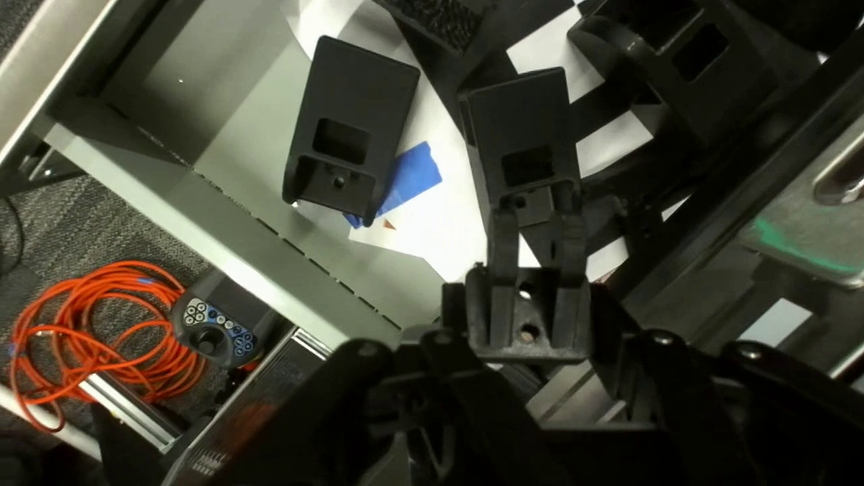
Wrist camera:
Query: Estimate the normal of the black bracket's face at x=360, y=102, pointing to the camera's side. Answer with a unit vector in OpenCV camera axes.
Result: [0.08, 0.31, -0.95]
